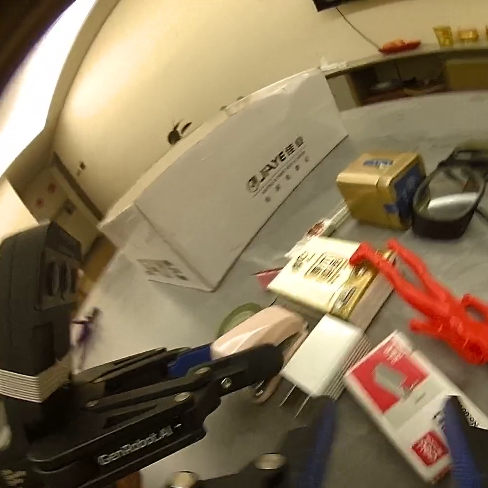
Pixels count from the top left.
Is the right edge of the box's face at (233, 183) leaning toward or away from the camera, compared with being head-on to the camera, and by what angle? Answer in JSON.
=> {"direction": "away", "degrees": 35}
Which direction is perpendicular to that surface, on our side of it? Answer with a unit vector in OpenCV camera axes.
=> x=0.61, y=0.03, z=-0.79
